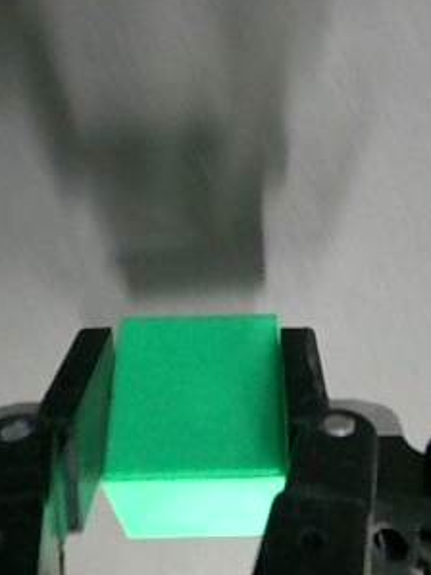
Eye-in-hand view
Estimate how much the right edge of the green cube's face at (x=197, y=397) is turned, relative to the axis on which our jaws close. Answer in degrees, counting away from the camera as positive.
-2

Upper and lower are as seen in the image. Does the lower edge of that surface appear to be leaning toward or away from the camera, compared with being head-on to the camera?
Toward.

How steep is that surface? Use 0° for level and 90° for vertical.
88 degrees.

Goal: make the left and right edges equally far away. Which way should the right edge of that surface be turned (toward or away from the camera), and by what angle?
Turn it away from the camera by 7 degrees.

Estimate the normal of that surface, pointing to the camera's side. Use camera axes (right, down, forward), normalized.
x=-0.08, y=-0.61, z=-0.78

